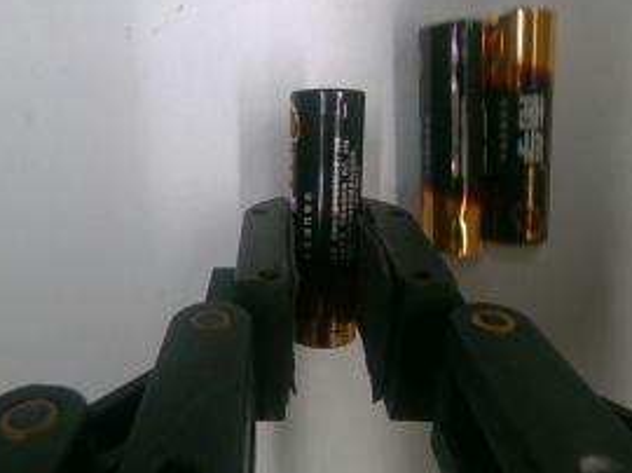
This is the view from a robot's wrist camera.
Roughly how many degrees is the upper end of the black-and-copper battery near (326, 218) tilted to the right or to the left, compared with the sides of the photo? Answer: 0°
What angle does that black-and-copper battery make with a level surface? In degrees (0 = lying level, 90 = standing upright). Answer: 5°
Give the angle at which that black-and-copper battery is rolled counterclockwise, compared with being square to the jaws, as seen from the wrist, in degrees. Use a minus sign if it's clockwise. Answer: 2
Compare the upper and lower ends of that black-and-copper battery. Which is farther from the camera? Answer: lower
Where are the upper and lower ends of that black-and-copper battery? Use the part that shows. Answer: (325, 89) and (326, 345)
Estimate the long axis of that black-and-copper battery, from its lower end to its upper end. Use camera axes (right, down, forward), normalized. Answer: x=-0.01, y=-0.96, z=-0.29
